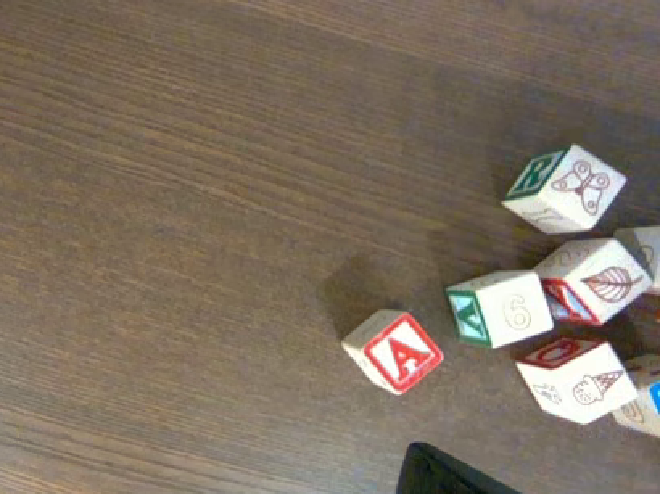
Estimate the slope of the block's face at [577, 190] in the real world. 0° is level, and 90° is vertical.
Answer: 2°
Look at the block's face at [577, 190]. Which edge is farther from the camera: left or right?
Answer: right
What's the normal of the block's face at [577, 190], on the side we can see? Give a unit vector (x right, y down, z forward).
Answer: x=0.25, y=-0.04, z=-0.97
